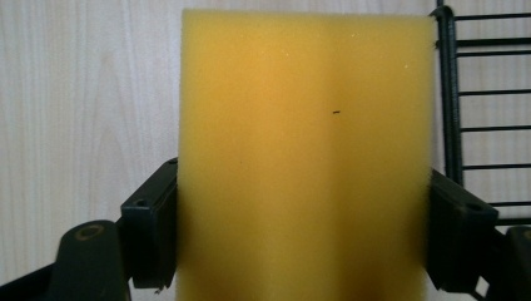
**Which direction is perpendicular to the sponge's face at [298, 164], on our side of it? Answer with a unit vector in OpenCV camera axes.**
x=0.02, y=0.08, z=-1.00

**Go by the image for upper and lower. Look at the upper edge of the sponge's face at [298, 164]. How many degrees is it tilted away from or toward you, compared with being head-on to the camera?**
toward by 8 deg

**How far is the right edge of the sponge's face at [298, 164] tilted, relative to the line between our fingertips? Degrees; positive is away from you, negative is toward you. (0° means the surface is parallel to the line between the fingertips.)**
1

